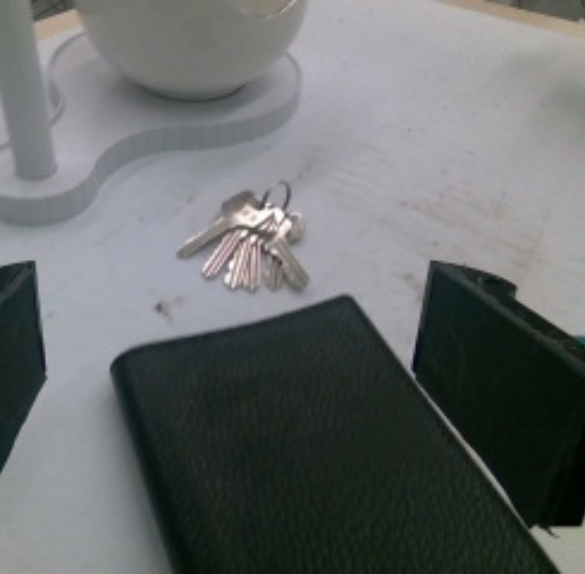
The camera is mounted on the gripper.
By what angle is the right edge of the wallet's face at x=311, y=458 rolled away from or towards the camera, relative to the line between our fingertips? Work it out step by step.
Normal (right, down, forward): (0.20, -0.71, -0.68)
Line between the fingertips: (0.98, 0.00, 0.20)
Result: 3° away
